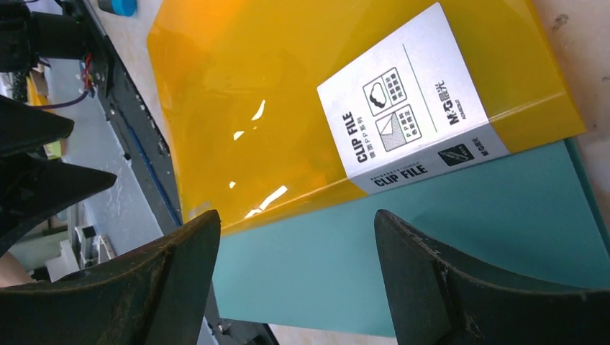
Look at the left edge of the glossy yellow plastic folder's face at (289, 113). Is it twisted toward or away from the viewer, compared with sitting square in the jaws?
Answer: away
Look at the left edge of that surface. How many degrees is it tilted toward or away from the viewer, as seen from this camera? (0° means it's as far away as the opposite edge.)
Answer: away by 47°
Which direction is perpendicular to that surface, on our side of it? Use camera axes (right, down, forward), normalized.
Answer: (-0.70, 0.13, -0.70)
